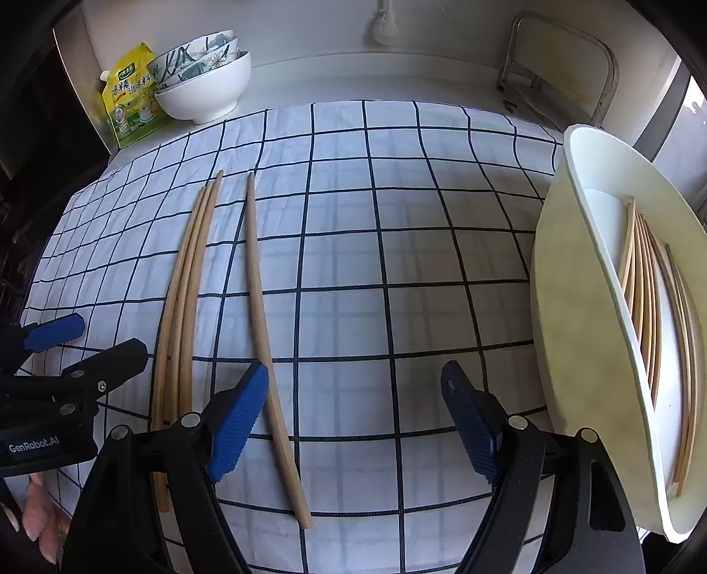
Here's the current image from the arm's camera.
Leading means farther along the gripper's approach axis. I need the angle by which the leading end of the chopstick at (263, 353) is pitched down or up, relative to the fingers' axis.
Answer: up by 49°
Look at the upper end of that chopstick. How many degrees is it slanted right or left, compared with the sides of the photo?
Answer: left by 9°
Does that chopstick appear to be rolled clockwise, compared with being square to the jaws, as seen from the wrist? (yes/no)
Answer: no
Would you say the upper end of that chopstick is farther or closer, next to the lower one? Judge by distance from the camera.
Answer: farther
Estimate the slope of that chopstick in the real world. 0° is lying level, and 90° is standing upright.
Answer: 0°
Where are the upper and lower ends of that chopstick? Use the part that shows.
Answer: (250, 172) and (307, 528)
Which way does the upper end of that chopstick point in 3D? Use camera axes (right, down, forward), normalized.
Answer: x=-0.26, y=-0.85, z=0.46
